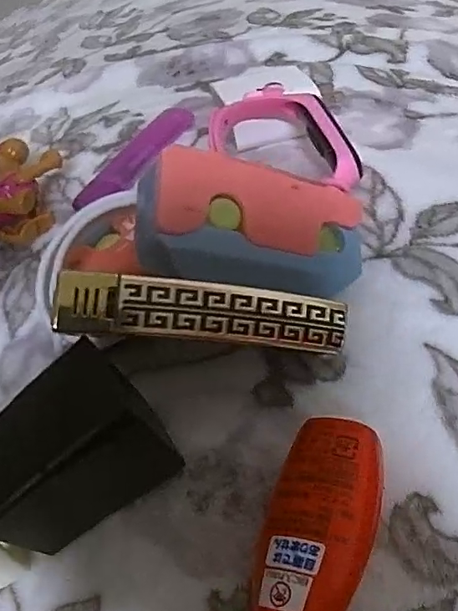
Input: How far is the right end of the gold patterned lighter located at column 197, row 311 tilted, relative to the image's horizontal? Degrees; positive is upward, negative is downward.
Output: -6
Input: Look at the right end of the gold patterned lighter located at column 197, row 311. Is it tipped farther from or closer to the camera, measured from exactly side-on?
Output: farther from the camera
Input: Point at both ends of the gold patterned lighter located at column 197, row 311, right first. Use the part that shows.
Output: column 345, row 333 and column 48, row 301
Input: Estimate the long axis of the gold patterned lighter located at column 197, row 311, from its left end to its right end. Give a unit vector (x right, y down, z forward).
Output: x=0.95, y=0.13, z=0.29
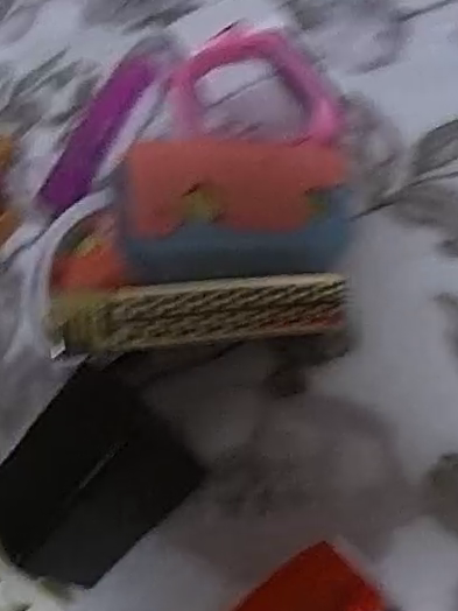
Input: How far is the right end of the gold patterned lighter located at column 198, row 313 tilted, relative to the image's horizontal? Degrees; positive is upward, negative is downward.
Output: 4
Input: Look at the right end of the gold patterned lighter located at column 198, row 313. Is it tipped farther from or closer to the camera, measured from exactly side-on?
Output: farther from the camera
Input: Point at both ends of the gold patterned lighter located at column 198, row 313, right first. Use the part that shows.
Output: column 347, row 304 and column 49, row 327
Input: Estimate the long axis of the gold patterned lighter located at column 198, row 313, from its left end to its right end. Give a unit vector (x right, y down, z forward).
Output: x=0.96, y=-0.06, z=0.27
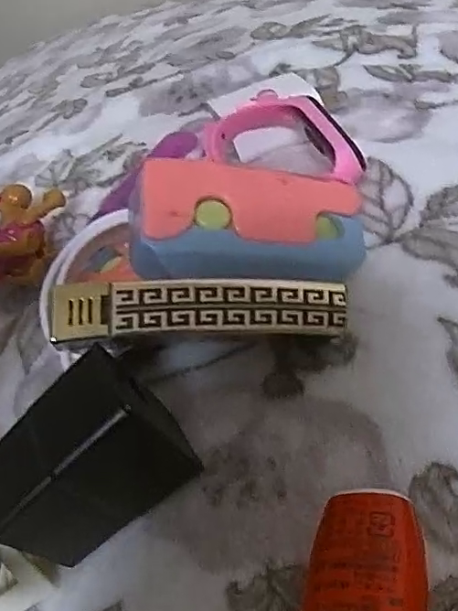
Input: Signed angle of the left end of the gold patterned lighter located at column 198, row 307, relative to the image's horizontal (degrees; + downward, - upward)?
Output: 1
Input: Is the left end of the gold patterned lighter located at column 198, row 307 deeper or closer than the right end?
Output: closer
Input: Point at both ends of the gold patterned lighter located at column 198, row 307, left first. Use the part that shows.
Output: column 49, row 316 and column 348, row 312
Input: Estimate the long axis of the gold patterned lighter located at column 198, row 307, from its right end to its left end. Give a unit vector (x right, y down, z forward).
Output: x=-0.98, y=-0.03, z=-0.19
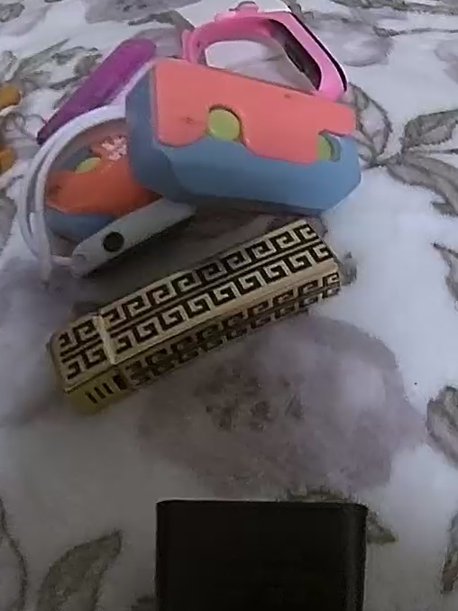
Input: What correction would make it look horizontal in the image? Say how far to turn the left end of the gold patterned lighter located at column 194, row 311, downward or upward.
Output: turn it 27° upward
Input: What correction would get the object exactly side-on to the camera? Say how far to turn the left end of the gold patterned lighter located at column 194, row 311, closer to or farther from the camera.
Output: turn it 4° farther from the camera
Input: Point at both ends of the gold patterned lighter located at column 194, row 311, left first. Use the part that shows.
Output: column 60, row 385 and column 333, row 247
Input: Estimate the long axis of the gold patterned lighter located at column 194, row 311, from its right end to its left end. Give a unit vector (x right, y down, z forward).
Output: x=-0.89, y=0.44, z=-0.13
